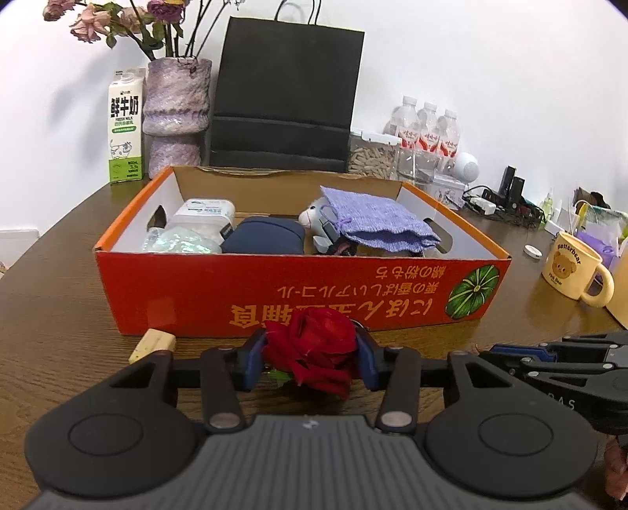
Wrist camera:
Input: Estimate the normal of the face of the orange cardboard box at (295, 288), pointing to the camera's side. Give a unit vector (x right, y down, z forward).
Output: [0.21, 0.53, -0.83]
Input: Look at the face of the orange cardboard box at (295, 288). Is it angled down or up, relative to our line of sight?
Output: Down
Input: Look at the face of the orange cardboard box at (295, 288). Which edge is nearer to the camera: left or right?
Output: The left edge
